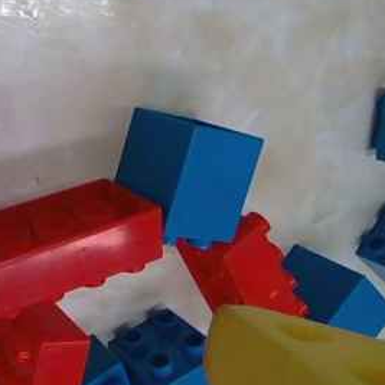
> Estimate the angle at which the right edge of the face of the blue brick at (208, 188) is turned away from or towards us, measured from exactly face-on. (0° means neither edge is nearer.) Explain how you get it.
Normal (right, down, forward): x=0.63, y=0.31, z=-0.71
Result: 43 degrees away from us
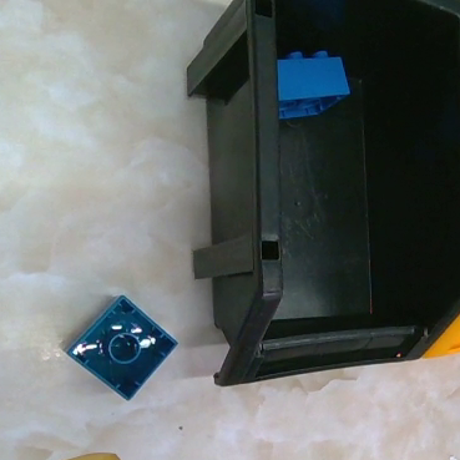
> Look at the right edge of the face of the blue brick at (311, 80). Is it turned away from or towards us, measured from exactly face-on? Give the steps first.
Normal (right, down, forward): x=0.36, y=-0.16, z=-0.92
Result: away from us
